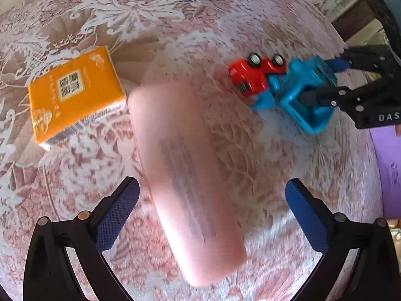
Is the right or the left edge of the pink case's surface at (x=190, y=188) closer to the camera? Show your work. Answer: Normal (right, down, forward): [0.29, -0.19, -0.94]
Result: Left.
